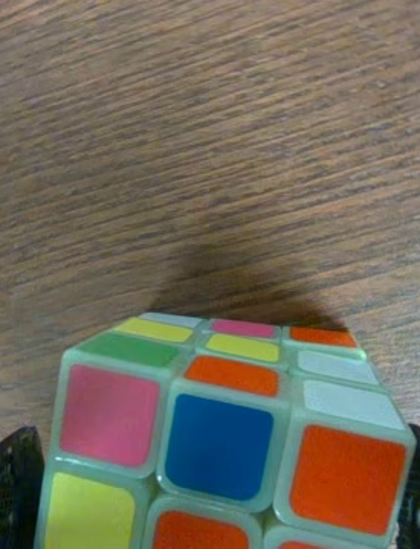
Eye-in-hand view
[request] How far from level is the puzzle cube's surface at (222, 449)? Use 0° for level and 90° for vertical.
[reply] 7°
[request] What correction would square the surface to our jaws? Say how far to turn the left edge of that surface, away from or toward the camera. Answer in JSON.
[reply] {"turn": "toward", "degrees": 4}
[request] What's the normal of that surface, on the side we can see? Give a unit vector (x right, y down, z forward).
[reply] (-0.07, 0.04, -1.00)
